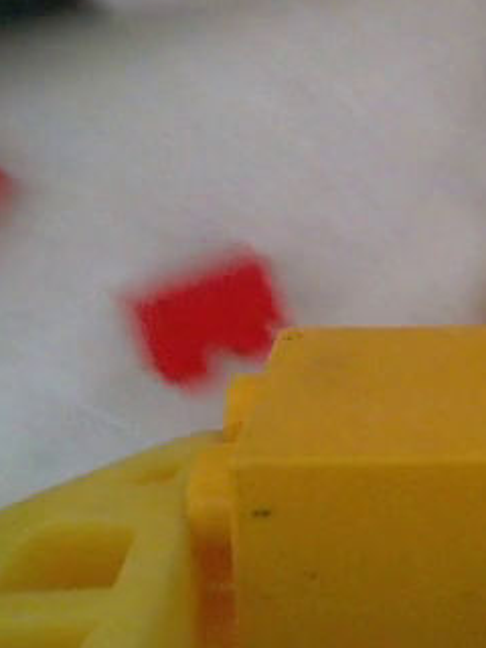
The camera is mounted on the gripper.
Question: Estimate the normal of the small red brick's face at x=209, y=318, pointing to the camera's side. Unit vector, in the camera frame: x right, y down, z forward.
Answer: (0.03, 0.10, -0.99)

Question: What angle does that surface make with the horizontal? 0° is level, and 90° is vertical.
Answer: 3 deg

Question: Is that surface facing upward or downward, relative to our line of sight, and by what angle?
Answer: 5 deg downward

